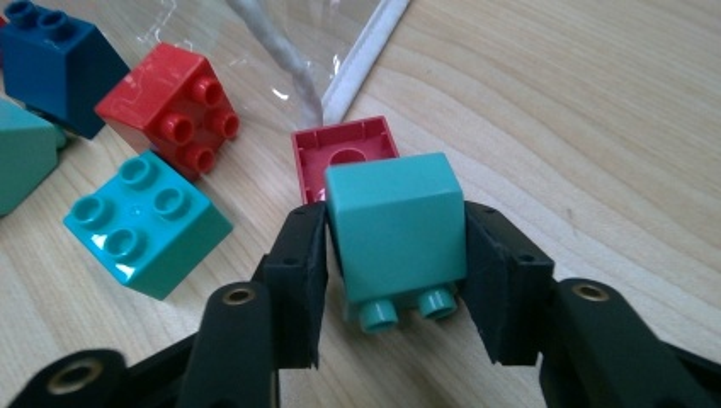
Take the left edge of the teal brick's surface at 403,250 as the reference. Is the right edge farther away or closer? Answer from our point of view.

Farther away.

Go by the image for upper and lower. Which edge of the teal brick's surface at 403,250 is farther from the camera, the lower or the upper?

The lower edge.

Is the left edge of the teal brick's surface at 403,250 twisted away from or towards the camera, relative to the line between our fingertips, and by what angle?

Towards the camera by 10 degrees.

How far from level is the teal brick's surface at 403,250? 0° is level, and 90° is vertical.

35 degrees.

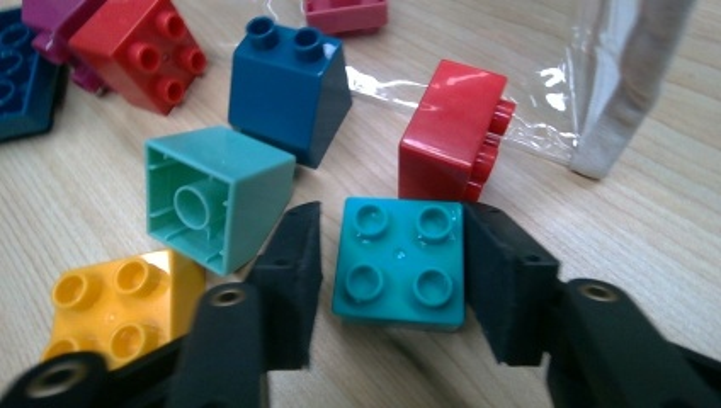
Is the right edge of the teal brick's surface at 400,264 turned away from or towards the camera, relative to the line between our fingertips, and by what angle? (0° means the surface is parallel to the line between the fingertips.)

Towards the camera by 5 degrees.

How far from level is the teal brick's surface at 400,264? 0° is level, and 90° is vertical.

1 degree.

